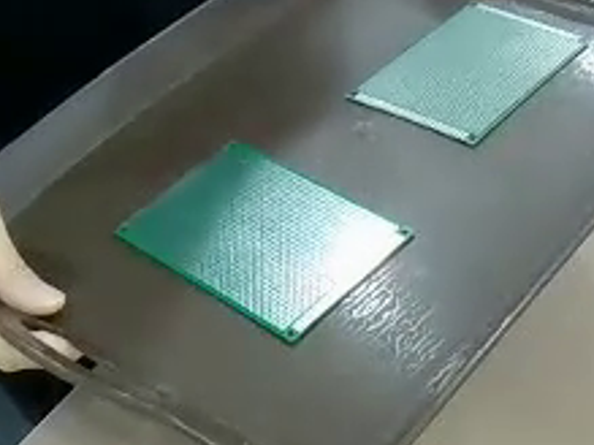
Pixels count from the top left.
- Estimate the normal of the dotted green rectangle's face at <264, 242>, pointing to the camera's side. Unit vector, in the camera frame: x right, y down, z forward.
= x=-0.15, y=-0.73, z=-0.66
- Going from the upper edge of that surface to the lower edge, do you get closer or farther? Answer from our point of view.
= Closer
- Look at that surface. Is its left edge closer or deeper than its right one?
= Deeper
